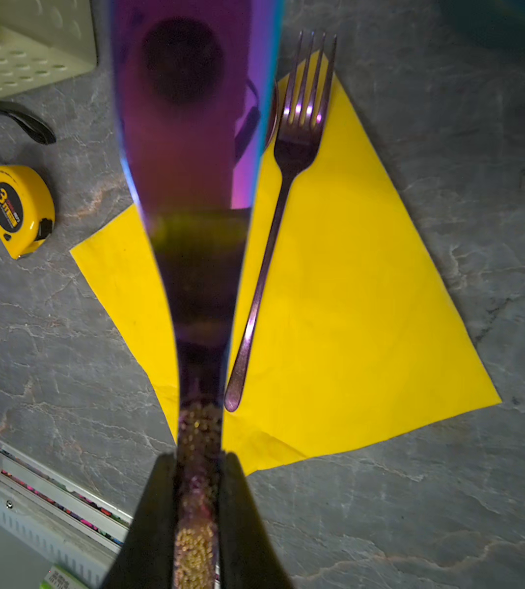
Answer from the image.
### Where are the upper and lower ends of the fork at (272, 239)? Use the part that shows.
(325, 32) and (229, 411)

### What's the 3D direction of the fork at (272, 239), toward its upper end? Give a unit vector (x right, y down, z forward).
(0.25, -0.91, -0.34)

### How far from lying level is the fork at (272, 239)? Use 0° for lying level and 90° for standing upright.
1 deg

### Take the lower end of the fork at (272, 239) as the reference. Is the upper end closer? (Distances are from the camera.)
yes

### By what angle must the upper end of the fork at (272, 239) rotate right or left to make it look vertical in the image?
turn it left by 14 deg

